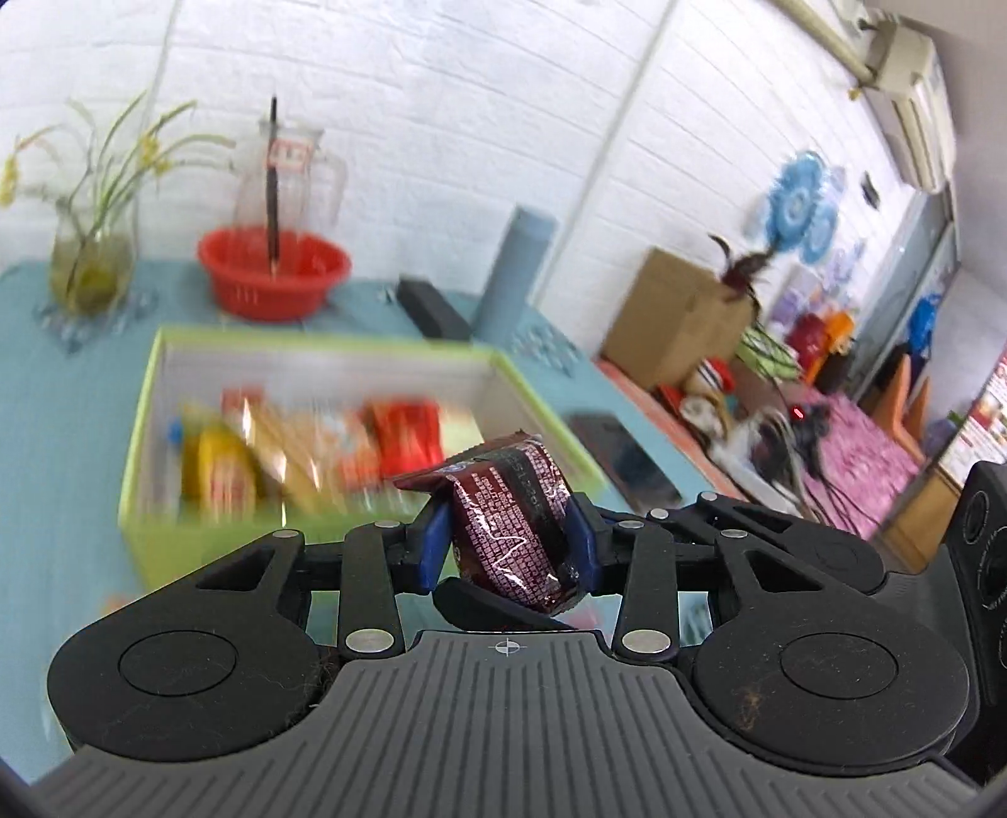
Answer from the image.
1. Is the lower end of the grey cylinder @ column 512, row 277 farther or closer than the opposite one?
farther
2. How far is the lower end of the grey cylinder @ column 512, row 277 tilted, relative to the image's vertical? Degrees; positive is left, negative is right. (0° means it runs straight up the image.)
22
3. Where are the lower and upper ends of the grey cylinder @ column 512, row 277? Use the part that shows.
column 486, row 342 and column 539, row 211
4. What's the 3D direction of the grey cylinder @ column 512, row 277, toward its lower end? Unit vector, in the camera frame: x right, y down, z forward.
[-0.35, 0.79, 0.50]
